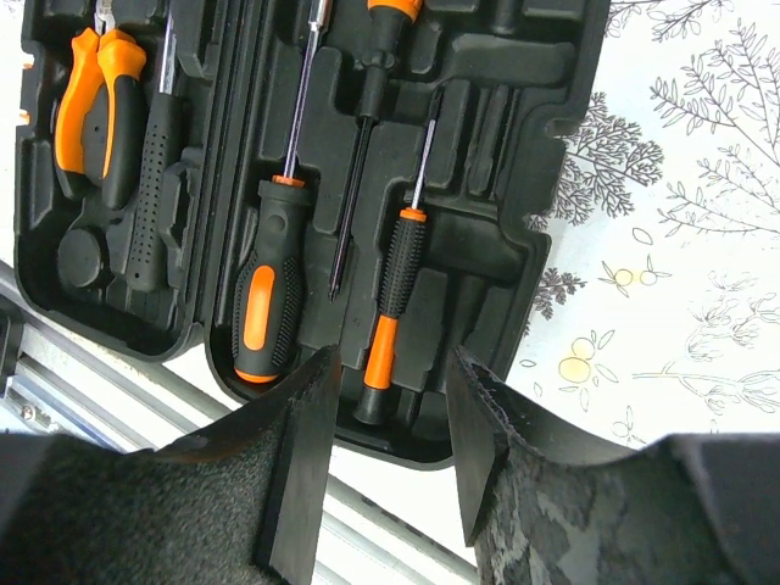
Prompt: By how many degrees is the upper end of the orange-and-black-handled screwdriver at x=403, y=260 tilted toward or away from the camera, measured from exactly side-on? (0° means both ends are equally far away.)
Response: toward the camera by 5°

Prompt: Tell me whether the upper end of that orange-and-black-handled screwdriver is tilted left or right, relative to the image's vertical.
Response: right

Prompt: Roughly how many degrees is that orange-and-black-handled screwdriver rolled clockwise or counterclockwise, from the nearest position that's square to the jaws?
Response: clockwise by 16°

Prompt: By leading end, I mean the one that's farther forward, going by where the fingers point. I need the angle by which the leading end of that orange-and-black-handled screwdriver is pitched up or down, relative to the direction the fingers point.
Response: up by 49°

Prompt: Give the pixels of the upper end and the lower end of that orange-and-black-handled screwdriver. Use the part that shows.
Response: x=441, y=89 and x=366, y=423

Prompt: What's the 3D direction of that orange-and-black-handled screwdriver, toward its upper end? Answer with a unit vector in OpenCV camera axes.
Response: [0.21, -0.97, -0.15]

